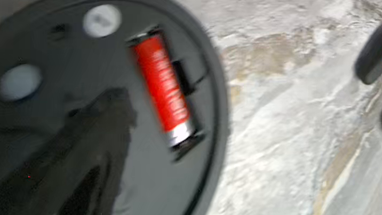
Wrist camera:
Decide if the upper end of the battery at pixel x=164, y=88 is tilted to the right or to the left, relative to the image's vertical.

Left.

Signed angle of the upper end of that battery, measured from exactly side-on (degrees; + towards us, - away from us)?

7

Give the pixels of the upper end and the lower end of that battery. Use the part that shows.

x=145, y=37 and x=185, y=144

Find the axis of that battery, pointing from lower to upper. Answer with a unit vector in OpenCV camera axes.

x=-0.43, y=-0.88, z=-0.19

